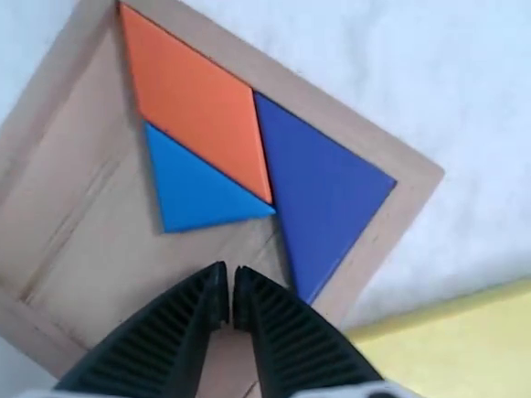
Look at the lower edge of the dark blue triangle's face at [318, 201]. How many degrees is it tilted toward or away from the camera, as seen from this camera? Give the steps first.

Normal (right, down, forward): [-0.06, 0.00, -1.00]
Result: 0 degrees

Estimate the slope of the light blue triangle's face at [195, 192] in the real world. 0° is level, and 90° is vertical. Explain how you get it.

Normal (right, down, forward): [-0.08, 0.01, -1.00]
Up: [-0.06, 0.02, -1.00]
Result: 1 degree

